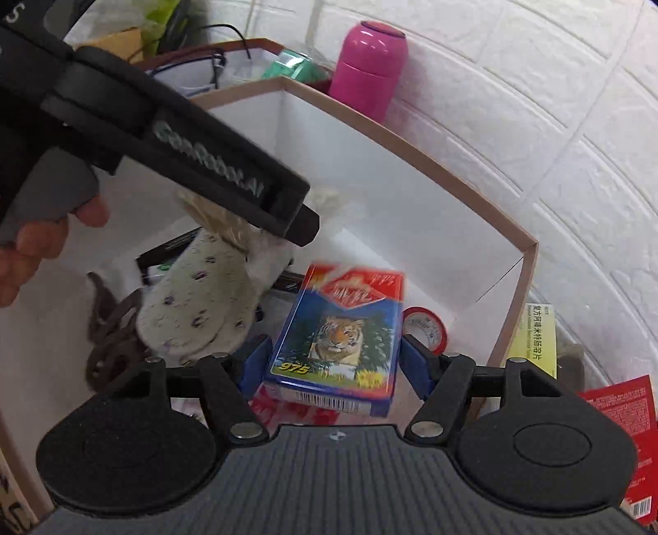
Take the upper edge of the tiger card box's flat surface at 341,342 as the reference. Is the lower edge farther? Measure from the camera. No
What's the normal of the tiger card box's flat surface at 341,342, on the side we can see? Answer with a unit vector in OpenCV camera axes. x=-0.04, y=-0.73, z=-0.69
